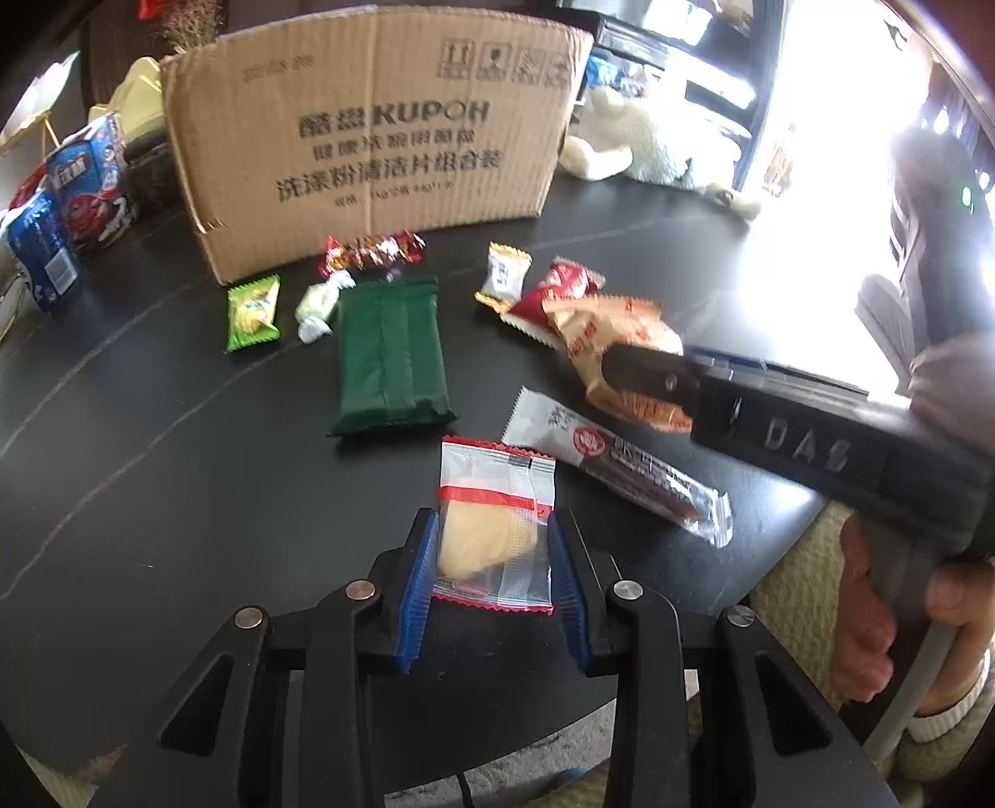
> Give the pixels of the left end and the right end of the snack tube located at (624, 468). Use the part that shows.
(512, 404) and (734, 533)
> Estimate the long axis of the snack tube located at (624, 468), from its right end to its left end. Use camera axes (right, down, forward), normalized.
(-0.86, -0.48, 0.18)
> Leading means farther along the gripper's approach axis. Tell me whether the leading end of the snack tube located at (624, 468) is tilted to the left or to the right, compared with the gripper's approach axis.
Left
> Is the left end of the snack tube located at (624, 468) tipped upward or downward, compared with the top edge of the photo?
Up
